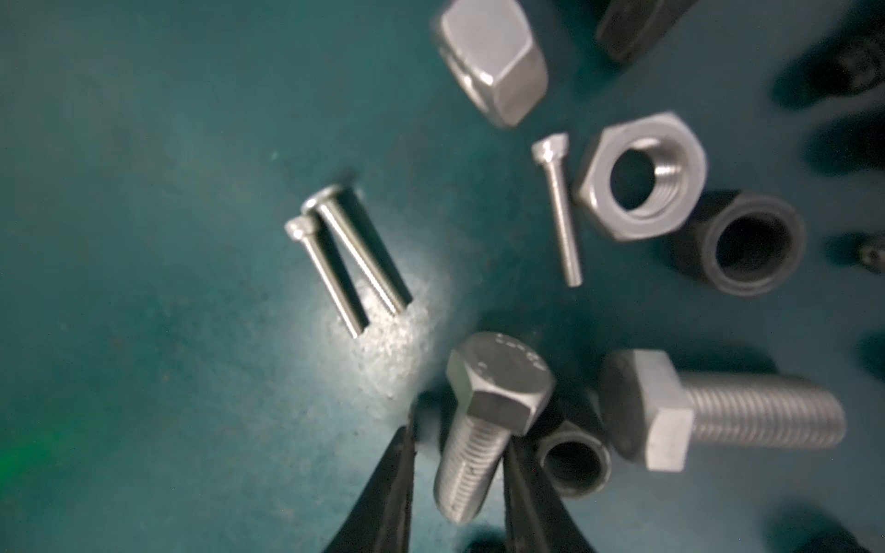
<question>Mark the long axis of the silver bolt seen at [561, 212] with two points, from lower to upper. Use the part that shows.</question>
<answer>[576, 286] and [547, 136]</answer>
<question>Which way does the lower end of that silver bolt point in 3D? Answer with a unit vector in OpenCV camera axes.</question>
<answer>x=0.28, y=0.93, z=0.23</answer>
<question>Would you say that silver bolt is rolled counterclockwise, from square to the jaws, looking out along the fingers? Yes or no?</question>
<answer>Yes</answer>
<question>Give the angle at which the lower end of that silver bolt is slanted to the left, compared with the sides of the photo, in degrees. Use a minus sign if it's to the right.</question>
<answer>-11</answer>
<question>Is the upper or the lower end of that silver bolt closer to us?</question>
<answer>Upper</answer>
